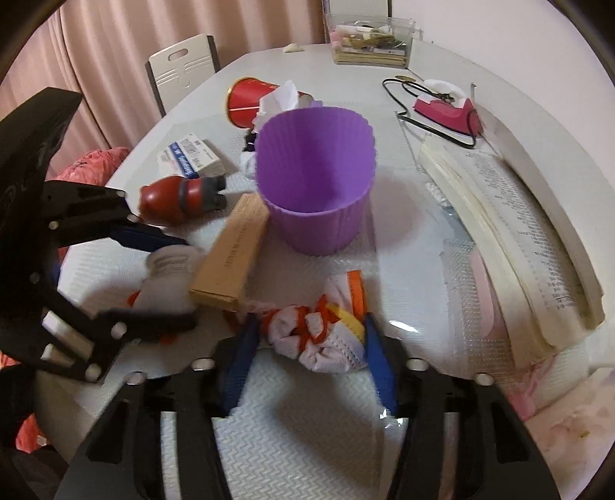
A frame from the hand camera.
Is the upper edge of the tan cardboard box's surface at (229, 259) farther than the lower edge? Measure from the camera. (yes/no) yes
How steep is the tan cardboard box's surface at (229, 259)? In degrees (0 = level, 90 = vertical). 8 degrees
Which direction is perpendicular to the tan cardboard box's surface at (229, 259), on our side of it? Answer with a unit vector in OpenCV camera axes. (-0.03, -0.65, -0.76)
